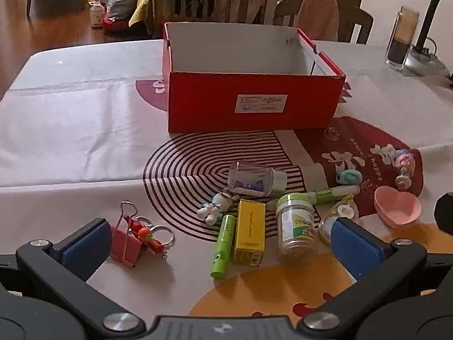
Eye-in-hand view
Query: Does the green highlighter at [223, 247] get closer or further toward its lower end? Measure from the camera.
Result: closer
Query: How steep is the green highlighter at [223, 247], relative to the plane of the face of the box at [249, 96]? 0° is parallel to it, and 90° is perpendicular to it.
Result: 69°
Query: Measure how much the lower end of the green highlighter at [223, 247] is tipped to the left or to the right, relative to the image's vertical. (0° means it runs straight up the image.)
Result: 11° to the left
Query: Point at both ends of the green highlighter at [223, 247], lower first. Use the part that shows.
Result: [217, 279] and [230, 214]
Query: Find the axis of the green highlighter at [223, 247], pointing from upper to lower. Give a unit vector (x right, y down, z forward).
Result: [-0.15, 0.66, -0.74]
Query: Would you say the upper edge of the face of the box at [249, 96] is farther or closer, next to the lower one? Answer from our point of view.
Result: closer
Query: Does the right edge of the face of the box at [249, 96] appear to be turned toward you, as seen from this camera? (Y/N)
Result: N
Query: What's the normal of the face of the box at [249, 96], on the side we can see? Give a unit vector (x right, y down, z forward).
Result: [0.18, 0.74, -0.65]
